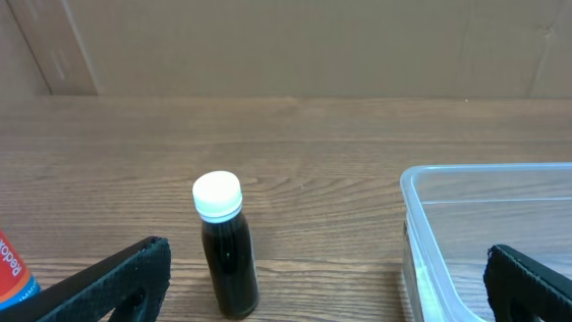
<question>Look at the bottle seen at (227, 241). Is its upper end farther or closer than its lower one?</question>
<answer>closer</answer>
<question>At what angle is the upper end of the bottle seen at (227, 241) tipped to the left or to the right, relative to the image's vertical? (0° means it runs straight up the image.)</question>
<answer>to the left by 11 degrees</answer>
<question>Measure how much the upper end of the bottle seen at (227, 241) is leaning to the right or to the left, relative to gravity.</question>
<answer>to the right by 1 degree</answer>
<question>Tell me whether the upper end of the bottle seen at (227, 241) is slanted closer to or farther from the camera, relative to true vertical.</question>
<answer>farther from the camera</answer>
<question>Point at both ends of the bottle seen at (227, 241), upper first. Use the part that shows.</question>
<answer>(214, 171) and (243, 317)</answer>
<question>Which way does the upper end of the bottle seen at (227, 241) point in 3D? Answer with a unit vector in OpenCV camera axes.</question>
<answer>(-0.09, -0.90, -0.42)</answer>
